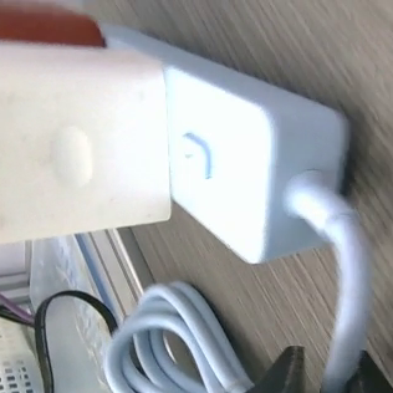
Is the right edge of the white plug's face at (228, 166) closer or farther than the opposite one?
closer
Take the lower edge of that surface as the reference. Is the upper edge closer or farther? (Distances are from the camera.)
closer
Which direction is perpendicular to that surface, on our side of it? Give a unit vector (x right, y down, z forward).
(-0.88, 0.14, -0.45)
